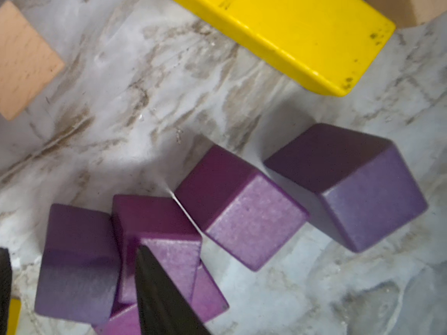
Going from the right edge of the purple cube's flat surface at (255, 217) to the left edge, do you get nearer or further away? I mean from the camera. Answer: nearer
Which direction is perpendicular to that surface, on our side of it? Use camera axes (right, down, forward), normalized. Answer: (0.51, 0.29, -0.81)
